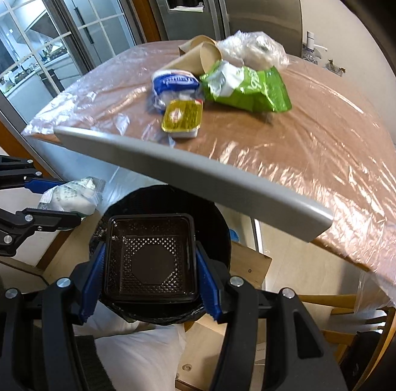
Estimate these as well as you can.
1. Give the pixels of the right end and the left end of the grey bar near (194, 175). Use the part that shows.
(328, 234) and (52, 133)
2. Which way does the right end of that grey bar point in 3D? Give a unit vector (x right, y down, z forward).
(0.90, 0.36, -0.24)
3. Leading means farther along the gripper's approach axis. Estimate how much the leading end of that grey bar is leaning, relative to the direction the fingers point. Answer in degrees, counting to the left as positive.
57
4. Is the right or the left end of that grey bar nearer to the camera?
Right
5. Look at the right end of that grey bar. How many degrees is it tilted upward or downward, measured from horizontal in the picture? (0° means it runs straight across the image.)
20 deg down
